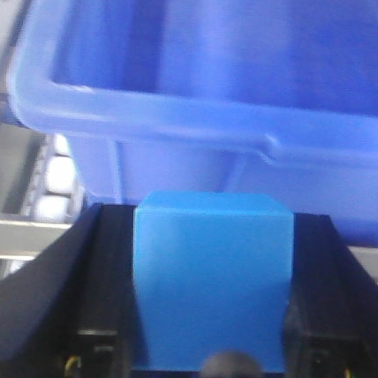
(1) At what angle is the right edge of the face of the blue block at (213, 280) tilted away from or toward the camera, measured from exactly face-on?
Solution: 4° away
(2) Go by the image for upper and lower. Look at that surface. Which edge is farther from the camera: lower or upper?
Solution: Lower
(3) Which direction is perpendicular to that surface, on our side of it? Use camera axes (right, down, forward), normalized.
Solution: (0.01, 0.20, -0.98)
